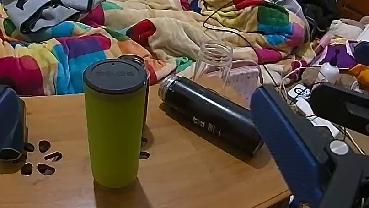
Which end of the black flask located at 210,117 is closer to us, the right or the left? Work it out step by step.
Ends: right 260,149; left 161,84
Axis, left to right (right, down, forward): (0.75, 0.53, -0.39)
Result: right
